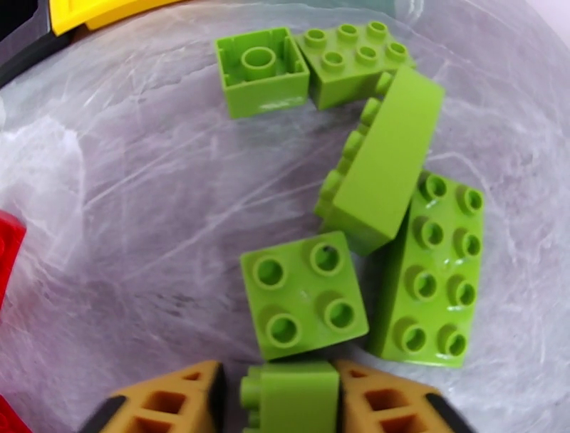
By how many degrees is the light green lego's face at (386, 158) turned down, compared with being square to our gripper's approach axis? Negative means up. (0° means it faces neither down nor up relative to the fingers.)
-42
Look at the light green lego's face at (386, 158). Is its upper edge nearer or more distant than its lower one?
More distant.
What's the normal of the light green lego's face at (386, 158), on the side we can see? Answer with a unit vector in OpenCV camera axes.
x=0.02, y=-0.28, z=-0.96
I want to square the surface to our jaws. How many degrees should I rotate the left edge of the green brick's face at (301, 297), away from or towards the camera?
Turn it towards the camera by 4°.
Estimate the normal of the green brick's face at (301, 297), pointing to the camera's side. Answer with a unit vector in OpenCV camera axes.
x=-0.04, y=-0.28, z=-0.96
